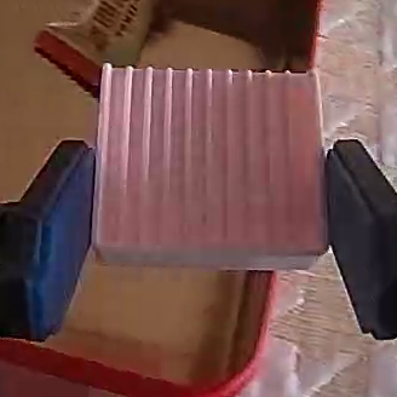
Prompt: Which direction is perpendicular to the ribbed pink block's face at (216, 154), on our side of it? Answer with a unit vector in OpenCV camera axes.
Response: x=-0.04, y=-0.37, z=-0.93

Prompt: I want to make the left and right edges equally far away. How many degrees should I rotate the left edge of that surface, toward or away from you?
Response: turn it 1° toward me

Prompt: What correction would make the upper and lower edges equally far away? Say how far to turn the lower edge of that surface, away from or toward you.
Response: turn it 25° away from me

